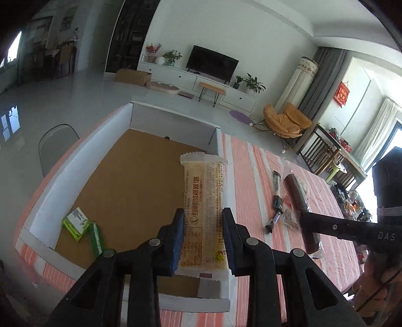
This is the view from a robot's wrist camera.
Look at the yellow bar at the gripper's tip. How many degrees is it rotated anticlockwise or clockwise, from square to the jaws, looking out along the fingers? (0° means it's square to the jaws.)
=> 0 deg
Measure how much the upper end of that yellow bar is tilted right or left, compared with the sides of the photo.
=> 0 deg
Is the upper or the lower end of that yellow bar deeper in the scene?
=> The upper end
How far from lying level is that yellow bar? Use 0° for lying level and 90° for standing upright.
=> 20 deg
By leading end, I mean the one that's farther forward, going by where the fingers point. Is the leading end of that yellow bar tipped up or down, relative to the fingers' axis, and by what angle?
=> 50 deg up
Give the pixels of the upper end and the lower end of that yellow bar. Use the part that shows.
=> (203,152) and (203,280)
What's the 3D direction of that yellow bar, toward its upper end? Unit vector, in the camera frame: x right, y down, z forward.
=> (0.00, -0.88, 0.48)
